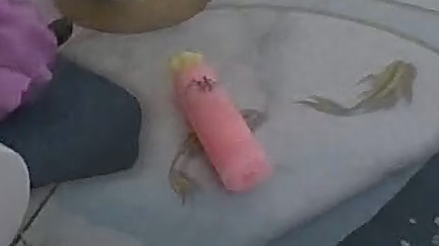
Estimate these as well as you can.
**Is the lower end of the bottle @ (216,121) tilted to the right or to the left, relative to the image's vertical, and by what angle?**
To the right by 32°.

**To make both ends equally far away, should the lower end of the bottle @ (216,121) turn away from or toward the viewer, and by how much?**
Turn it away from the viewer by 35°.

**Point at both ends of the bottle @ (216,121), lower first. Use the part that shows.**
(256,186) and (175,56)

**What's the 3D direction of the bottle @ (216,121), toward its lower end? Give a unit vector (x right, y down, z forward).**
x=0.44, y=0.70, z=-0.57

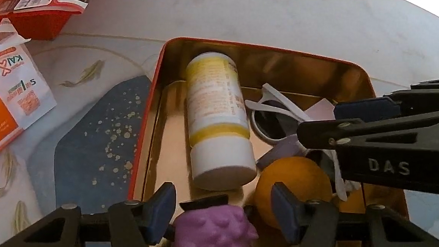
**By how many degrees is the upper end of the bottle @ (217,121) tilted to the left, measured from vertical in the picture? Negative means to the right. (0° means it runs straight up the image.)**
7

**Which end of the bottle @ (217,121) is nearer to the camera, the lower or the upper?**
The lower end.

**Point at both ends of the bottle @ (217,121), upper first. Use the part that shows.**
(209,52) and (225,191)

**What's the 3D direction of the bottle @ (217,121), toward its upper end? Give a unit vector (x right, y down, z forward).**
x=-0.10, y=-0.85, z=0.51

